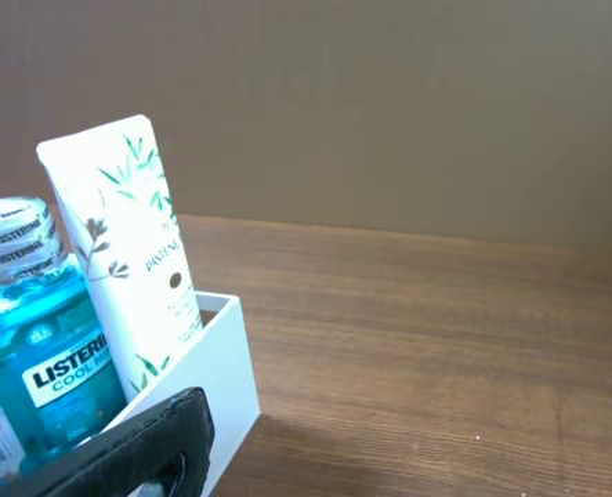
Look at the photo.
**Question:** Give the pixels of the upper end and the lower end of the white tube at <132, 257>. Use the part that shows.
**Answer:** <95, 117> and <167, 388>

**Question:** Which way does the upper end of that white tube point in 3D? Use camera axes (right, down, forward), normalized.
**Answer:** x=-0.12, y=-0.94, z=-0.31

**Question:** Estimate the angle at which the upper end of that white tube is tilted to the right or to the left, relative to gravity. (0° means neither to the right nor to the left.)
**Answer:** to the right by 1 degree

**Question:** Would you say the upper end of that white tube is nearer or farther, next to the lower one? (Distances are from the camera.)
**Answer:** nearer

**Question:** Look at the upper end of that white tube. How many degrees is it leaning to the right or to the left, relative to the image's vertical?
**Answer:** to the left by 15 degrees

